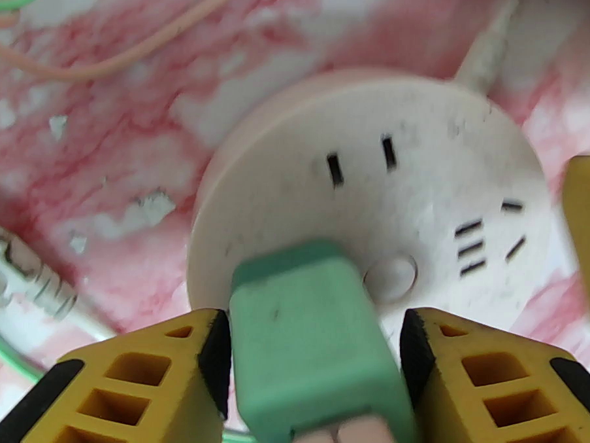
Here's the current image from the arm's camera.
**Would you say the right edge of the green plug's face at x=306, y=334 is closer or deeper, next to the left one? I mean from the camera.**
closer

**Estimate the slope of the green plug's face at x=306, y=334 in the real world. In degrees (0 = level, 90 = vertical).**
88 degrees

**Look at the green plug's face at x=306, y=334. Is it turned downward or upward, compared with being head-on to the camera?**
up

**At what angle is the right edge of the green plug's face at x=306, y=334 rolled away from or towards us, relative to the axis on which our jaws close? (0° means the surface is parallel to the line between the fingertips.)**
towards by 6 degrees

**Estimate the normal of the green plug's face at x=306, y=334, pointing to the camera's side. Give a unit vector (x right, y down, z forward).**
x=-0.11, y=-0.89, z=-0.45

